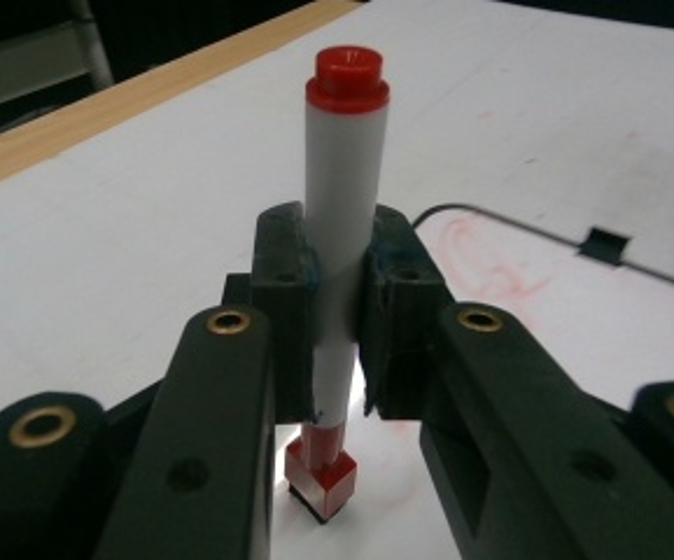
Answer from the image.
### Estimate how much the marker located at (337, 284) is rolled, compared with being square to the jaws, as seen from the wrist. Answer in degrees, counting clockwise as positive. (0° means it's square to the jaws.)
2

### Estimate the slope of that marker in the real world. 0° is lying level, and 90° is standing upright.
76 degrees

